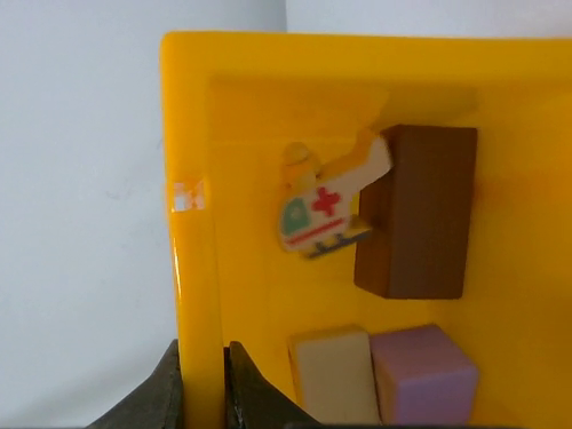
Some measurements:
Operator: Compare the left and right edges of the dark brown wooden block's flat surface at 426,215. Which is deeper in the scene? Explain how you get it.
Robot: Normal (right, down, forward): x=0.28, y=0.03, z=-0.96
Result: the right edge
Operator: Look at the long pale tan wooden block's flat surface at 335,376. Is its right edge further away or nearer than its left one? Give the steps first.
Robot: Normal (right, down, forward): x=0.31, y=-0.11, z=-0.95
Result: further away
